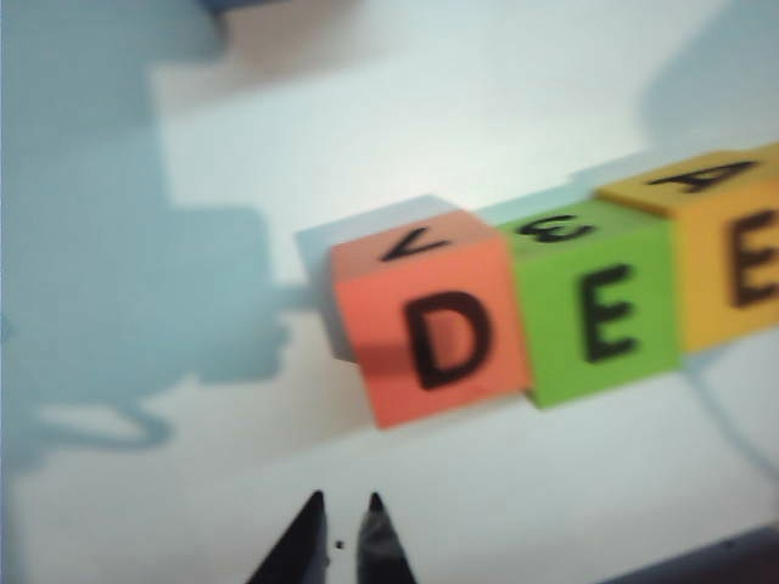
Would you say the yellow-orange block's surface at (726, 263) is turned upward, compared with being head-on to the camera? no
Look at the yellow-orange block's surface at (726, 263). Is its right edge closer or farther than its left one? farther
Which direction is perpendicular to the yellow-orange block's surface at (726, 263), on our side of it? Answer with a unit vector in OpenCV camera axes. x=0.11, y=0.35, z=-0.93
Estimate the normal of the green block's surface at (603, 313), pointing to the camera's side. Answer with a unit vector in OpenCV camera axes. x=0.13, y=0.36, z=-0.93
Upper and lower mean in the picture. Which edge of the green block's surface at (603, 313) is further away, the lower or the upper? the lower edge
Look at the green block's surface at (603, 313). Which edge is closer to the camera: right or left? the left edge
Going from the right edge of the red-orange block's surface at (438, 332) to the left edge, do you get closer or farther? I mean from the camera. closer
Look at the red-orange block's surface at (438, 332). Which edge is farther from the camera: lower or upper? the lower edge
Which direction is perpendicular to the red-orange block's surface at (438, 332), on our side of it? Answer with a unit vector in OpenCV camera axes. x=0.11, y=0.35, z=-0.93
